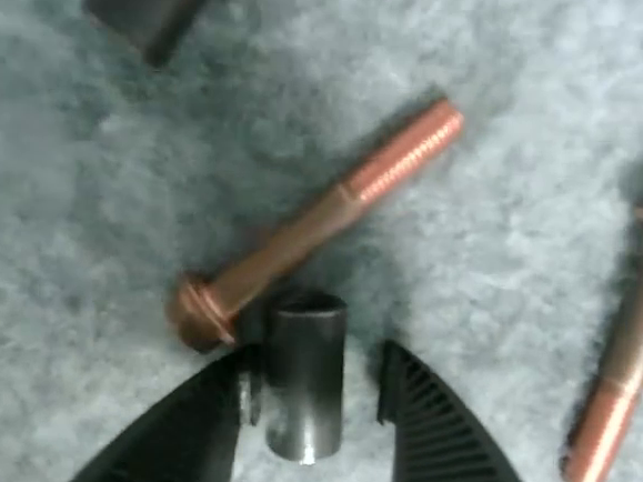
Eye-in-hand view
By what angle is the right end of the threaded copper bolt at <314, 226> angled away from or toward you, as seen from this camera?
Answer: 5 degrees away from me.
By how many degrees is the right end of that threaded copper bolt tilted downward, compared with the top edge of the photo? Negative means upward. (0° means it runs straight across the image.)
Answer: -39
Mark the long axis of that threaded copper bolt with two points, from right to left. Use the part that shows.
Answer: <457, 110> and <179, 336>
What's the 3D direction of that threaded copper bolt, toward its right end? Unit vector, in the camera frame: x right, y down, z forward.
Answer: [0.77, -0.63, 0.08]
